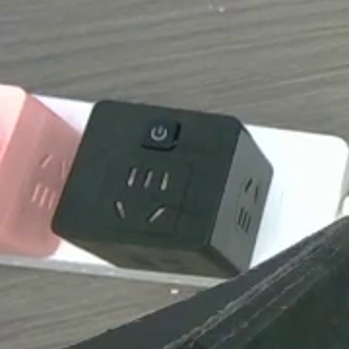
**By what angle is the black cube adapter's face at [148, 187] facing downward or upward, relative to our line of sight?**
17 deg upward.

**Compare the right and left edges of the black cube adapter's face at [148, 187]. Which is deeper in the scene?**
The left edge.

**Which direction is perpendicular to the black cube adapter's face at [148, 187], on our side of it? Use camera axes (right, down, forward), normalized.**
(-0.28, -0.30, -0.91)

